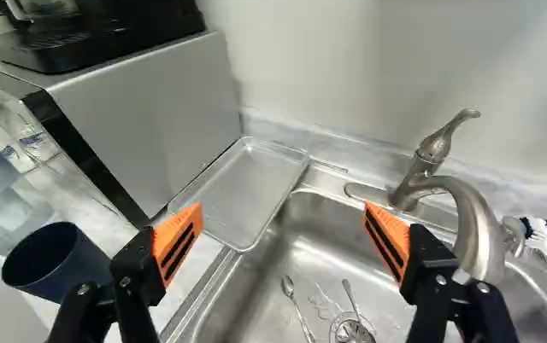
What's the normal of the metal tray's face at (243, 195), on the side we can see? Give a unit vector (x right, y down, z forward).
x=-0.04, y=-0.70, z=-0.71
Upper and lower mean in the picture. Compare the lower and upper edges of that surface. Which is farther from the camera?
Upper.
